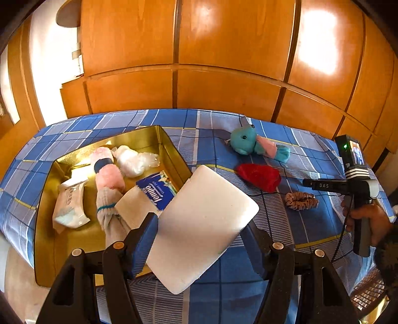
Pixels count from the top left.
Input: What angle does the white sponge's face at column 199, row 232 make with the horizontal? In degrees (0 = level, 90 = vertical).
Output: 28°
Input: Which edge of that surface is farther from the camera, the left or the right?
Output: left
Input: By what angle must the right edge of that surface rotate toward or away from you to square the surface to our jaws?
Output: turn it 14° away from me
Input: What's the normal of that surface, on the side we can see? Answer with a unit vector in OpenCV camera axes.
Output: (-0.23, -0.44, -0.87)
